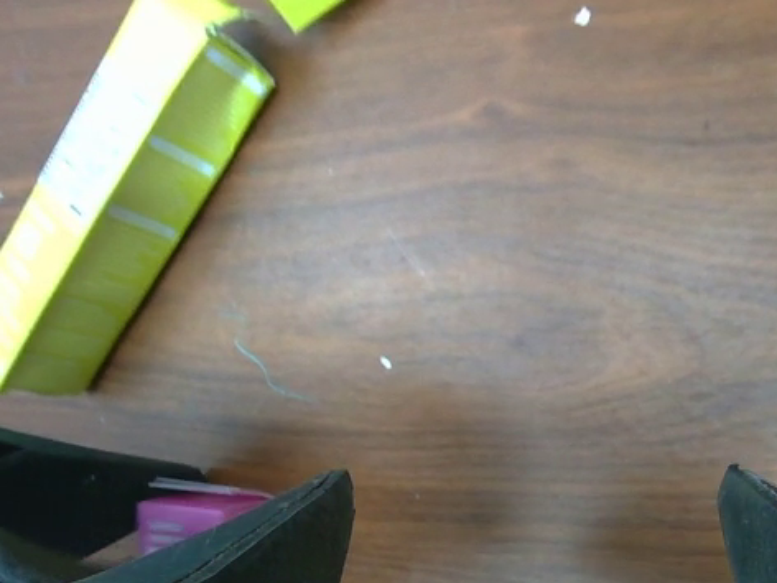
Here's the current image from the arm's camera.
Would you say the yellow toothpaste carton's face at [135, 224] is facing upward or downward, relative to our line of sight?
down
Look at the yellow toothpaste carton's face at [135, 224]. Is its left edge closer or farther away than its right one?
closer
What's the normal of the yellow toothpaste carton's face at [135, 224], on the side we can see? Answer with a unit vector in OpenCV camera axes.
x=0.61, y=0.53, z=-0.60
